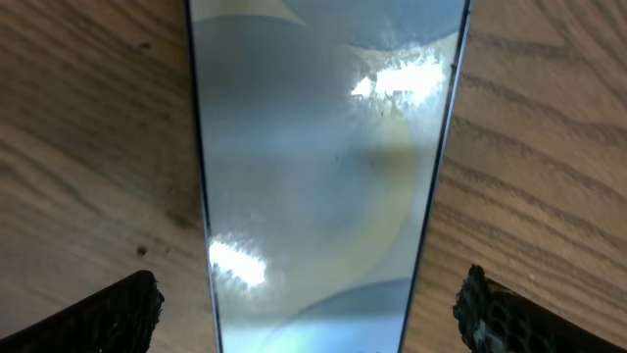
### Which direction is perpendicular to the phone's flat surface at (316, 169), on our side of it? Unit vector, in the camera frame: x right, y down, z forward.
x=0.06, y=0.37, z=-0.93

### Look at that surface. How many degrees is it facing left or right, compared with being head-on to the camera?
Right by 5°.

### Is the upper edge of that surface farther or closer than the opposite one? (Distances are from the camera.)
Closer.

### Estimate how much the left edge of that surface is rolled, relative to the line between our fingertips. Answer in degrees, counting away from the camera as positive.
-4

